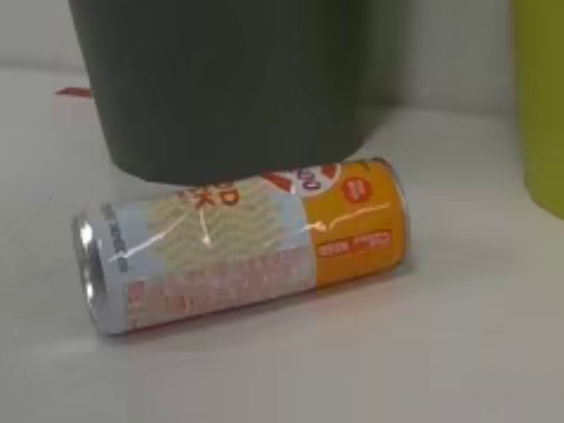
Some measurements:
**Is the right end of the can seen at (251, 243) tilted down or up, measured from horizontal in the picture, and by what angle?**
Up by 13 degrees.

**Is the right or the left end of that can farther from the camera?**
The right end.

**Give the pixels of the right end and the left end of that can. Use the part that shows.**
(406, 207) and (82, 283)

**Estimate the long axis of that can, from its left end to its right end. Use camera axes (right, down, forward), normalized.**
x=0.94, y=-0.22, z=0.25

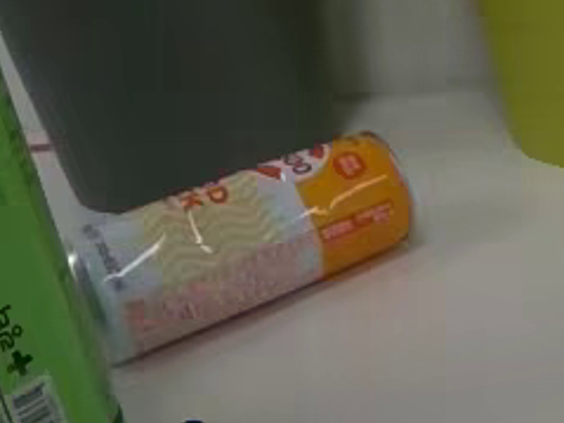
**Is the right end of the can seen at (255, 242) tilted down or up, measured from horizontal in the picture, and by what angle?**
Up by 22 degrees.

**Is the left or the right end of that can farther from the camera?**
The right end.

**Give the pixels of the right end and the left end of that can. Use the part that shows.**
(405, 180) and (89, 311)

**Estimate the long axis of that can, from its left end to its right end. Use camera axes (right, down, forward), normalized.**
x=0.88, y=-0.36, z=0.30

